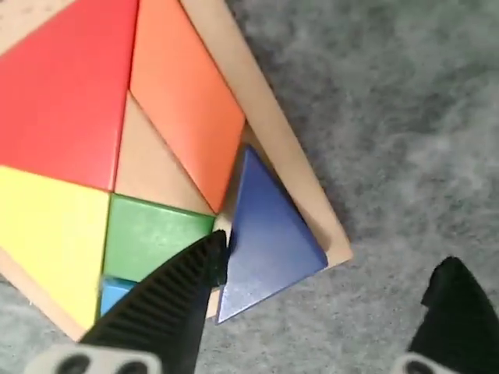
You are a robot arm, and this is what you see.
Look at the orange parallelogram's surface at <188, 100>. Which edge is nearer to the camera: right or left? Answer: Right.
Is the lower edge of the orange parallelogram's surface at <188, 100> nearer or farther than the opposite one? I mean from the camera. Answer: Farther.
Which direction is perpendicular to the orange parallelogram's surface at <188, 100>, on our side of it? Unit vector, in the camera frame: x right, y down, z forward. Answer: [-0.07, 0.41, -0.91]
